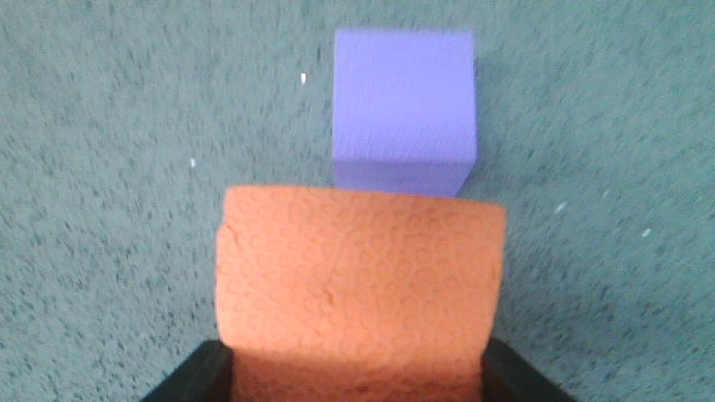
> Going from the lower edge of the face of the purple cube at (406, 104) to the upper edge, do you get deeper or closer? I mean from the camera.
deeper
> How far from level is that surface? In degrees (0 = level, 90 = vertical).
2°
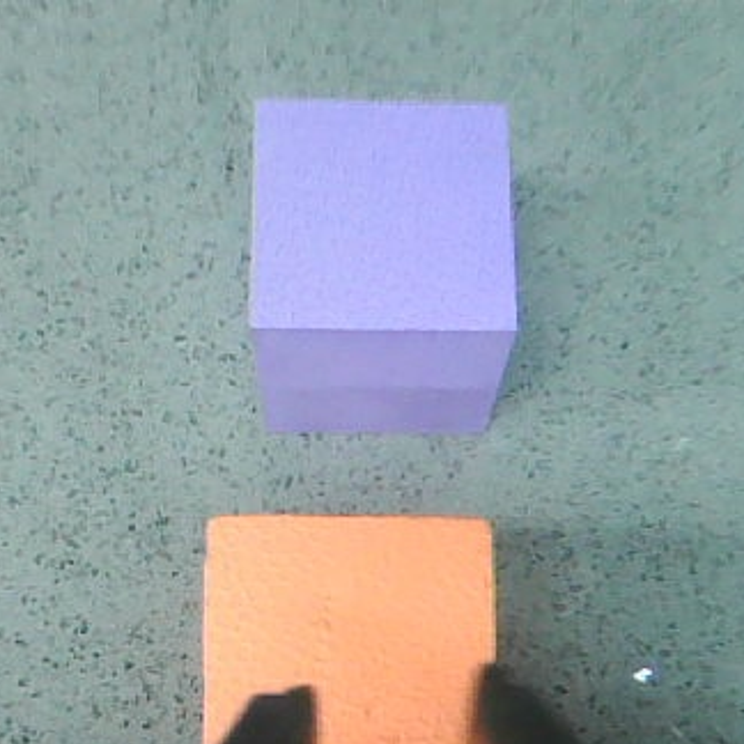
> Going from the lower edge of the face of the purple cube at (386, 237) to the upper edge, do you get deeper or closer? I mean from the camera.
deeper
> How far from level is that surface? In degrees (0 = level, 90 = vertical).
1°
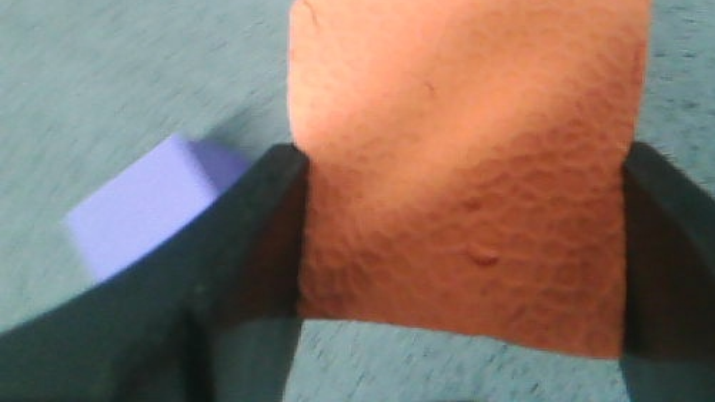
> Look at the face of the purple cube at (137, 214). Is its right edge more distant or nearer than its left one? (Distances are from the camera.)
nearer
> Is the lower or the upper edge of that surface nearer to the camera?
the lower edge
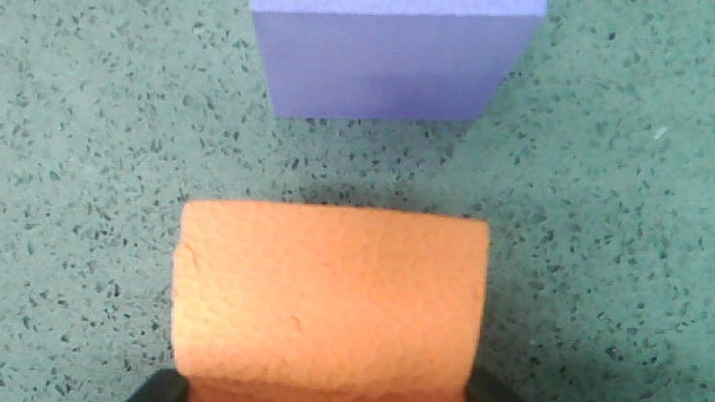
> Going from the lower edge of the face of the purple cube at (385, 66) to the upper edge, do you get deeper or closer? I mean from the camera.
closer
